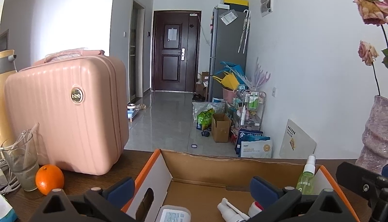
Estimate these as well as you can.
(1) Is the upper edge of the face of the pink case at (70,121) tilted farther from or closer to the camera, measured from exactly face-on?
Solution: Closer
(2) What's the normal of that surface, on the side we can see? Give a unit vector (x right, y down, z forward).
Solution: (0.04, 0.33, -0.94)
